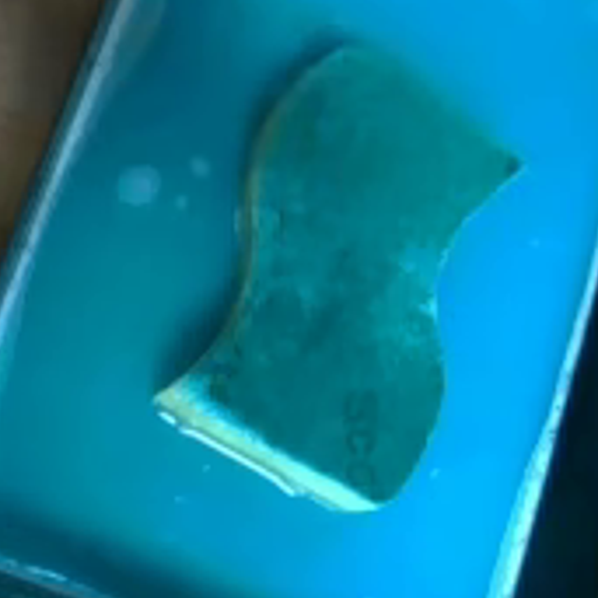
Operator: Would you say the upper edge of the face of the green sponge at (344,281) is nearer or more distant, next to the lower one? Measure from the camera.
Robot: more distant
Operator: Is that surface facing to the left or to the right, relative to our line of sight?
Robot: right
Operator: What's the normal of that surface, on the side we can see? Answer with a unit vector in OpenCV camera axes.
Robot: x=0.36, y=-0.19, z=-0.91
